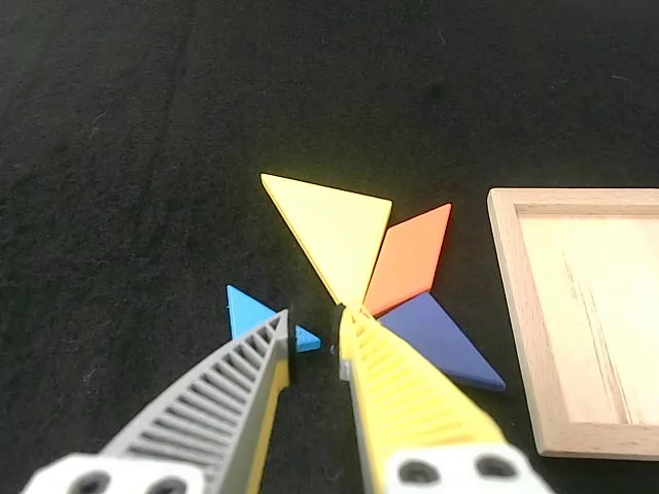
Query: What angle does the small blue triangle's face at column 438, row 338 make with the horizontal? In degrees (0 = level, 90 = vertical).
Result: 3 degrees
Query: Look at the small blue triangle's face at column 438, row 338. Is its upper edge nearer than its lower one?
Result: nope
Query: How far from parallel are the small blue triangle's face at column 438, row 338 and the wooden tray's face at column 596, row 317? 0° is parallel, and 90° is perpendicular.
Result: 3 degrees
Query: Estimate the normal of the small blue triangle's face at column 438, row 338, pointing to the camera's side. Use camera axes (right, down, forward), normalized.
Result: [0.04, -0.56, -0.82]
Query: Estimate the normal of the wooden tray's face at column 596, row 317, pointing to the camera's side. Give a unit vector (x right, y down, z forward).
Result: [0.00, -0.54, -0.84]
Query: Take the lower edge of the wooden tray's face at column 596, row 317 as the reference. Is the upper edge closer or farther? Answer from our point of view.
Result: farther
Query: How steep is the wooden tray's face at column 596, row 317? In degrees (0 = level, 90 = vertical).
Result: 1 degree
